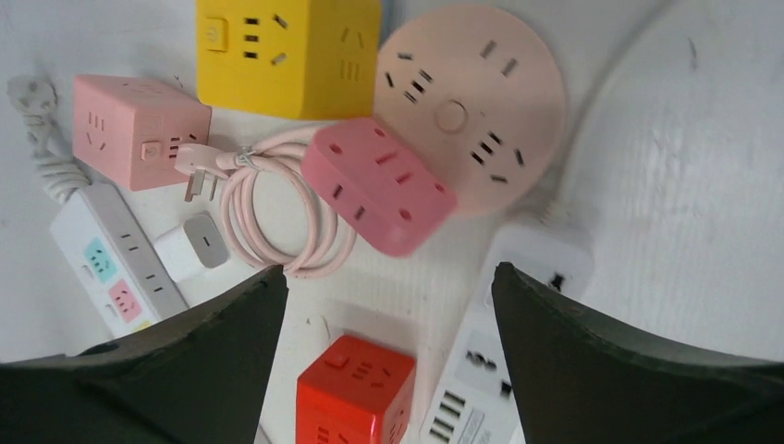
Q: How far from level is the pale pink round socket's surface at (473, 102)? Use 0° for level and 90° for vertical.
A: 1°
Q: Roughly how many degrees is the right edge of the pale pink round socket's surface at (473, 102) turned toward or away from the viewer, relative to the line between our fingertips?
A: toward the viewer by 23°
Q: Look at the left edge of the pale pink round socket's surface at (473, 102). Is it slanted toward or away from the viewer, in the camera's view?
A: away from the viewer
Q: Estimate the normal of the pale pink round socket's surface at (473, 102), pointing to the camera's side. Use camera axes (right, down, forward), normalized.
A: (-0.39, 0.24, -0.89)
